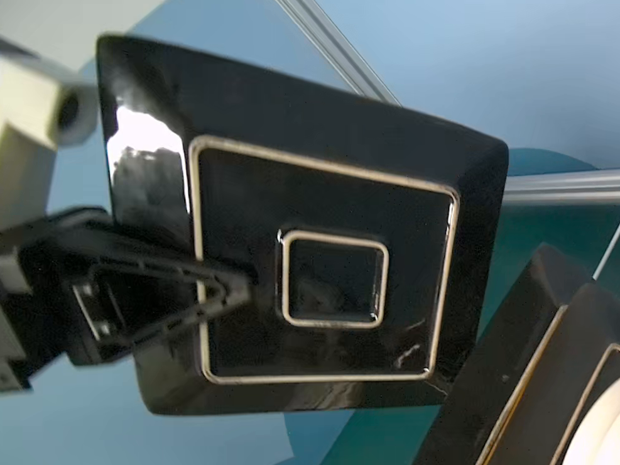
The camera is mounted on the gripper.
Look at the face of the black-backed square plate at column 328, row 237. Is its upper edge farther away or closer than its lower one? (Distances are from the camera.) closer
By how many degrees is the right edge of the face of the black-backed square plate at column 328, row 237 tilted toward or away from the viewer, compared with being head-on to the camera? toward the viewer by 2°
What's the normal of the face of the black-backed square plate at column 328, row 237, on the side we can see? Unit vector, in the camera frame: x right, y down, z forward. x=-0.07, y=0.20, z=-0.98
